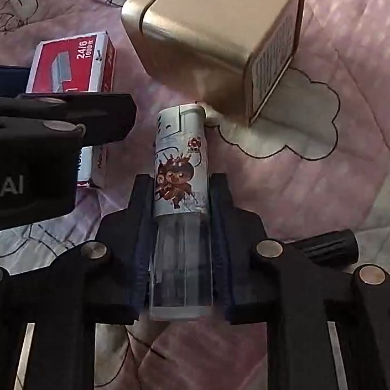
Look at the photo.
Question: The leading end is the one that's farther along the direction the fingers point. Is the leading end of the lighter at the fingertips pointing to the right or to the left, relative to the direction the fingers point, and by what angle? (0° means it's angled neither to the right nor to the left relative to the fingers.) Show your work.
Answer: Ends: upper (179, 104); lower (182, 320)
Axis, lower to upper (right, down, forward): [-0.04, -0.91, 0.41]
Fingers: [-0.04, -0.52, 0.85]
Result: Left by 1°.

